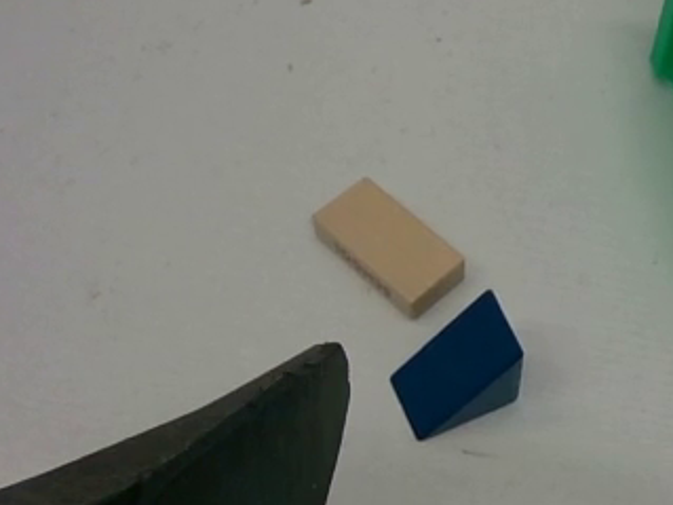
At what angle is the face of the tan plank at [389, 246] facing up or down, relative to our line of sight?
32° up
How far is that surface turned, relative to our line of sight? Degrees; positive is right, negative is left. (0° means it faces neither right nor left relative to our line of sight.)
-6
